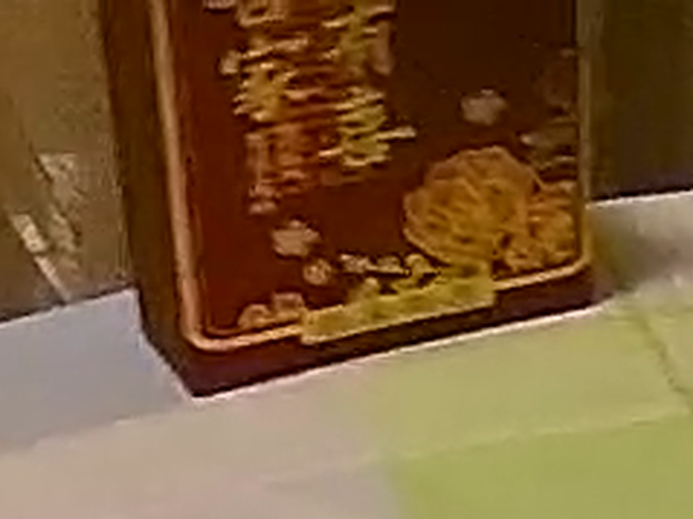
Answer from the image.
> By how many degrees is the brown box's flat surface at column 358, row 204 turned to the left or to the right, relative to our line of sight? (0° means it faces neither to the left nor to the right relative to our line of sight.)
To the right by 16 deg.
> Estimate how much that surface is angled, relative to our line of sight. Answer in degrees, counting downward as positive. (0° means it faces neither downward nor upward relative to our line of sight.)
17
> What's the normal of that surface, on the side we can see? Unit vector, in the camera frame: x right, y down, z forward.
[0.26, 0.31, -0.91]
